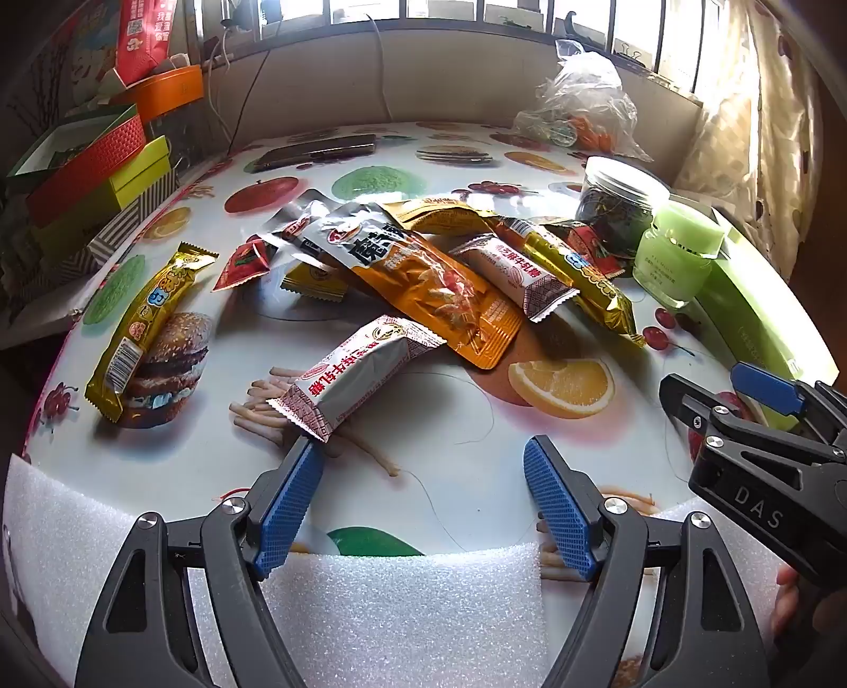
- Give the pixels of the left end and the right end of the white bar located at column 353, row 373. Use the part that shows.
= column 287, row 429 and column 419, row 317
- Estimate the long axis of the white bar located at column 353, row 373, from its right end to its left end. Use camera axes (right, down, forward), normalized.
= [-0.67, 0.60, -0.44]
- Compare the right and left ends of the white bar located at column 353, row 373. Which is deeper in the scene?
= right
